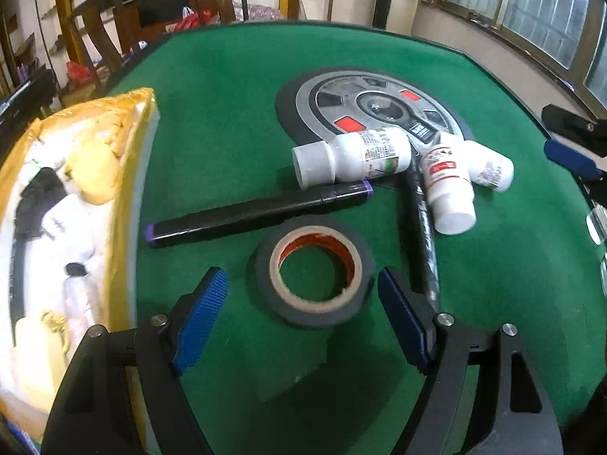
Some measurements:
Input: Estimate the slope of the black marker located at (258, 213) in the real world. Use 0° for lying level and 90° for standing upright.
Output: 2°
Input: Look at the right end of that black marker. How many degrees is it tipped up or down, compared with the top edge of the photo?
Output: up by 13°
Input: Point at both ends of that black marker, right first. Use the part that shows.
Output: (372, 187) and (145, 239)
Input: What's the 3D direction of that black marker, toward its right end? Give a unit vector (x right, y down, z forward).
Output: (0.96, -0.24, 0.17)
